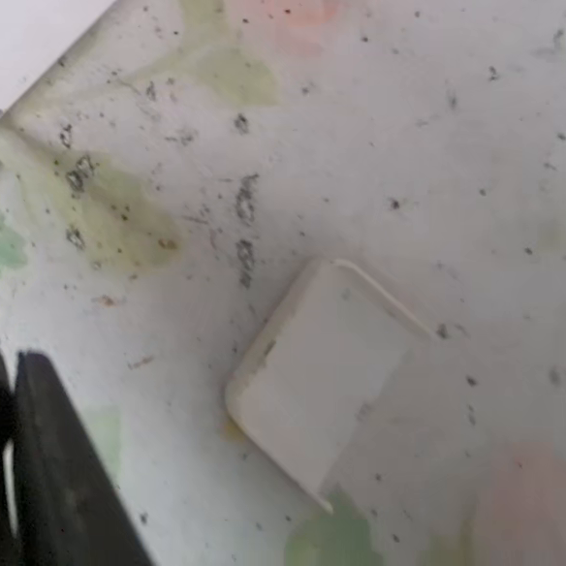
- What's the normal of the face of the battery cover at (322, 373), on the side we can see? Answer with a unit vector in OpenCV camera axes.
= x=0.48, y=0.17, z=-0.86
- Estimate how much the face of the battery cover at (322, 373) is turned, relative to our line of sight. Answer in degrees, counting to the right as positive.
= 31
